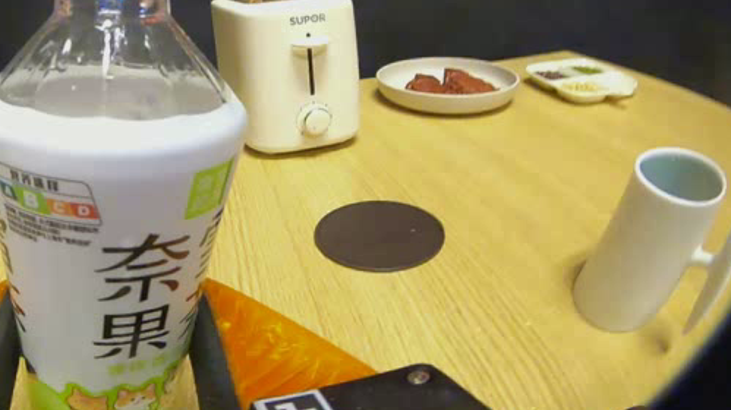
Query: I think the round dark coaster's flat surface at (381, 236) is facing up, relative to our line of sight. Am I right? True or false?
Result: True.
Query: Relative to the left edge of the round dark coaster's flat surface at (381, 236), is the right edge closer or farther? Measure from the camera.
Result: Farther.
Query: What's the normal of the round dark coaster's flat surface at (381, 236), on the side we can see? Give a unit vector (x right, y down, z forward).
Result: (0.10, -0.82, -0.56)
